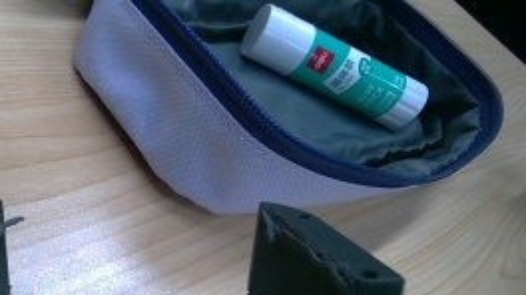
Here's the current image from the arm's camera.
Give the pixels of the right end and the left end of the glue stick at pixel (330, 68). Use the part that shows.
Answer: (418, 114) and (250, 26)
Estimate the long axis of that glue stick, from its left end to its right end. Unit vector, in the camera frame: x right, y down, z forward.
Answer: (0.81, 0.40, 0.43)
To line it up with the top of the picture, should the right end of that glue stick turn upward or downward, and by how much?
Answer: Turn it up by 28°.
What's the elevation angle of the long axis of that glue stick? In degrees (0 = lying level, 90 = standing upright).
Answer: 0°.
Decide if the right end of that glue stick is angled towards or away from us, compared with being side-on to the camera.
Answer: Away.
